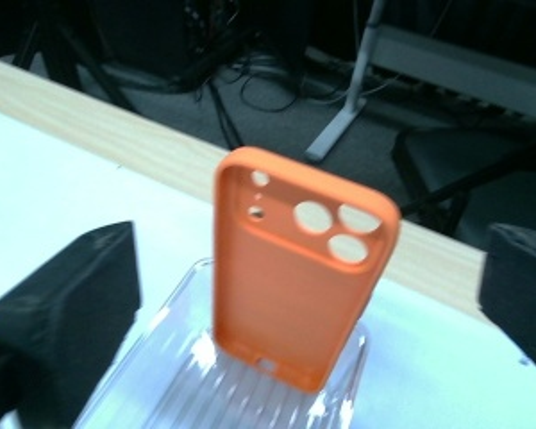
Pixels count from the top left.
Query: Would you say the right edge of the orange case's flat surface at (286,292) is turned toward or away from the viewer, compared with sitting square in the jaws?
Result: Toward
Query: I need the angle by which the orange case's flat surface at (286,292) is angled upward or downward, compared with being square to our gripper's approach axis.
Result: Down by 22°
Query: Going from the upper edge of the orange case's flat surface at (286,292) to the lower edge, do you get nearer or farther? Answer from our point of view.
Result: Farther
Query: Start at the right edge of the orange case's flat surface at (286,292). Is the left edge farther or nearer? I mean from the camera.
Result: Farther
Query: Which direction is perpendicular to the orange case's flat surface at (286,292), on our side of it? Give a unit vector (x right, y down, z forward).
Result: [-0.42, 0.59, -0.69]
